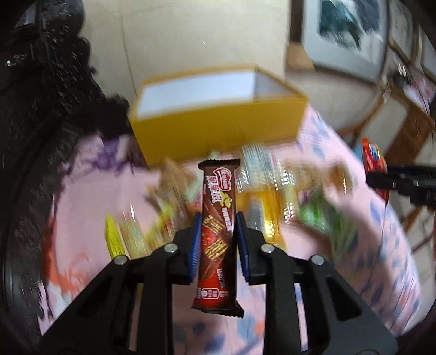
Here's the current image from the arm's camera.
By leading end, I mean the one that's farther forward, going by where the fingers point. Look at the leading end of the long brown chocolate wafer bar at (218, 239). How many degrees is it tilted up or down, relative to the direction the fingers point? up by 37°
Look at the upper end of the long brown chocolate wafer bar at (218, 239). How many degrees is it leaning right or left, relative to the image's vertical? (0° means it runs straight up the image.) right by 2°
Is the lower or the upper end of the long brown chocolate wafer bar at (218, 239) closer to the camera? the lower end
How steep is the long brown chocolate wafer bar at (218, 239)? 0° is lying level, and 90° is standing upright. 3°
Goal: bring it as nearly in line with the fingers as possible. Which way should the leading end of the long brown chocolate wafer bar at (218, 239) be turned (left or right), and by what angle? turn it left by 3°
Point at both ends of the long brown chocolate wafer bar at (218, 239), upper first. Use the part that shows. (221, 158) and (215, 317)
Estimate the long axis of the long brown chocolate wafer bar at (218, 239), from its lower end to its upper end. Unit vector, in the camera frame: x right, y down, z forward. (0.03, -0.80, 0.60)
